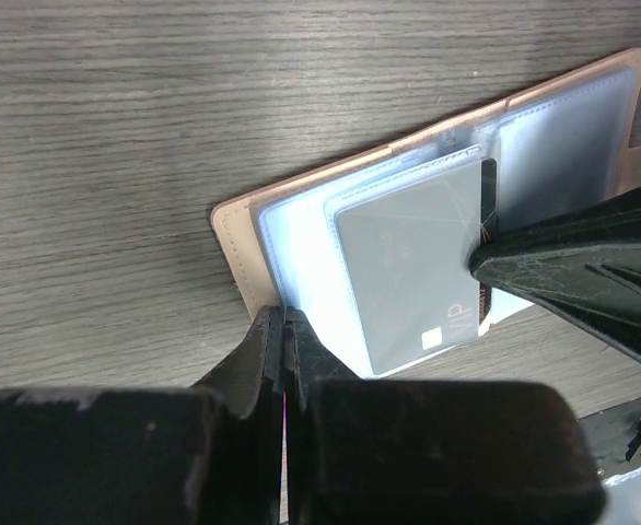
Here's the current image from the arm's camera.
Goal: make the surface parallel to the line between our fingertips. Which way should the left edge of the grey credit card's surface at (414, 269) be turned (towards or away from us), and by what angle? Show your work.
Normal (right, down, forward): x=0.36, y=0.47, z=-0.81
Line between the fingertips: x=1.00, y=0.00, z=0.08
Result: turn it away from us by 17°
